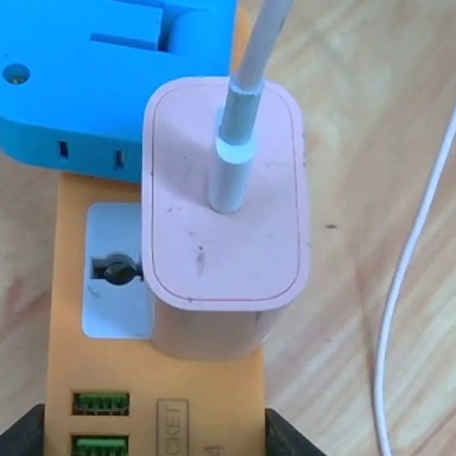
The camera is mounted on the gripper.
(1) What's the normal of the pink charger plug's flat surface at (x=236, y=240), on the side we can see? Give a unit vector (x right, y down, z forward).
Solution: [0.11, -0.39, -0.91]
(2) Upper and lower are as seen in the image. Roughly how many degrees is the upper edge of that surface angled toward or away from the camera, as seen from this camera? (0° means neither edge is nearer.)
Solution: 22° away
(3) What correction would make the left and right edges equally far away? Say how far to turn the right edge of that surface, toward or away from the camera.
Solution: turn it 8° toward the camera
